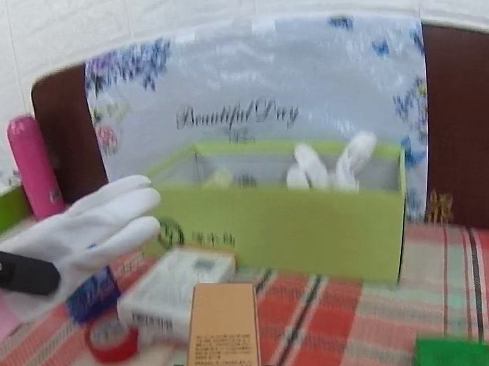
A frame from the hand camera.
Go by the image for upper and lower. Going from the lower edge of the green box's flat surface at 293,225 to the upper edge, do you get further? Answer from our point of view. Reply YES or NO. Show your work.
Normal (right, down, forward): x=-0.36, y=0.38, z=-0.85
Result: NO
